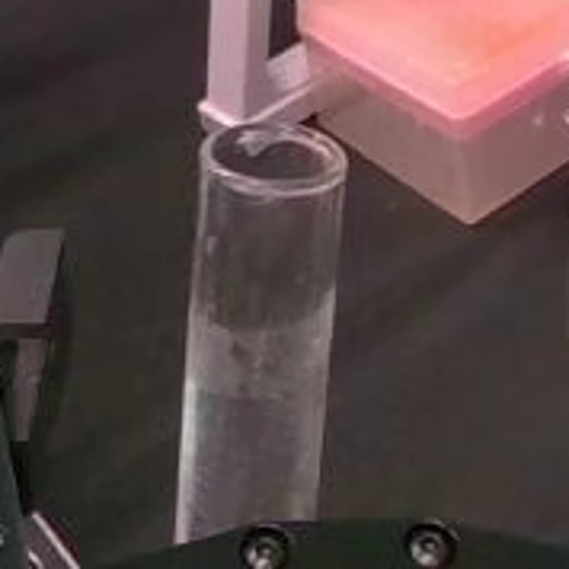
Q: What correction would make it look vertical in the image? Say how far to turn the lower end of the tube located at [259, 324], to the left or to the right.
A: turn it 5 deg to the right
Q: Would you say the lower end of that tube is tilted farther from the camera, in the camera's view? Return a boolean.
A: true
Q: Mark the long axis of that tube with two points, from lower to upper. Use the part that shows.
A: [239, 549] and [277, 122]
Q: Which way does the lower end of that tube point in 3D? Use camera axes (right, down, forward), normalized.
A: (-0.09, 0.83, 0.55)
